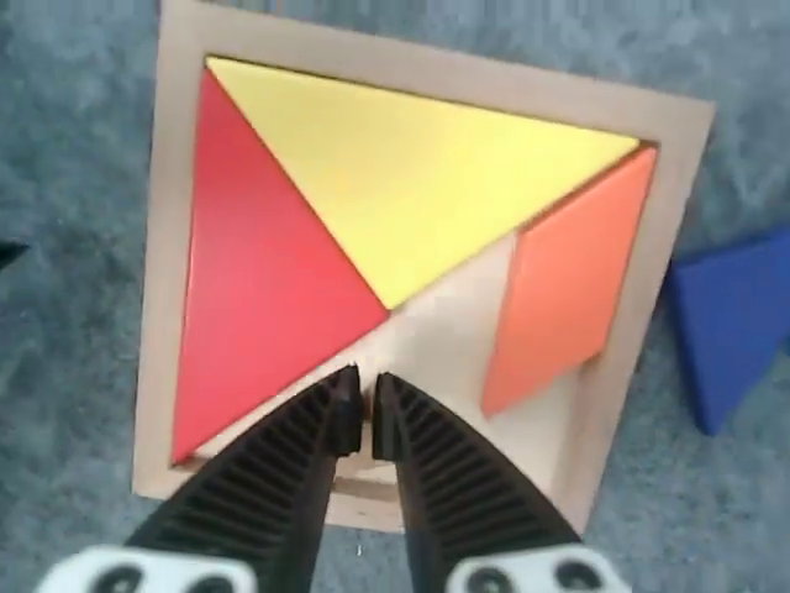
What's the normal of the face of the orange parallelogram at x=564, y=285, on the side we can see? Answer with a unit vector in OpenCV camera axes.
(0.00, 0.28, -0.96)
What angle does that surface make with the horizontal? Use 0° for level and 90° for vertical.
2 deg
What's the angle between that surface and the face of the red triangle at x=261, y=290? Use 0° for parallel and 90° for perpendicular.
1 deg
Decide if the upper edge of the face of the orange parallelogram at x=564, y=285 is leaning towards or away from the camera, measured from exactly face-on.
towards the camera
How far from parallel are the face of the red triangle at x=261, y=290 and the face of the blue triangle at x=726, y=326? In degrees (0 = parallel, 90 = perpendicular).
1 deg
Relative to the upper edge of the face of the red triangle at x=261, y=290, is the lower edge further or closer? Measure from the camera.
further
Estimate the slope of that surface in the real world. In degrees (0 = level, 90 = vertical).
1 deg
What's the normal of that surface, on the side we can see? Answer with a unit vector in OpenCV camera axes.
(0.00, 0.27, -0.96)
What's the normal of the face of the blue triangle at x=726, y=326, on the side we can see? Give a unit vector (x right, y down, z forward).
(0.01, 0.25, -0.97)
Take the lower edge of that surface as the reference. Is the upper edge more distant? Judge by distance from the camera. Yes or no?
no
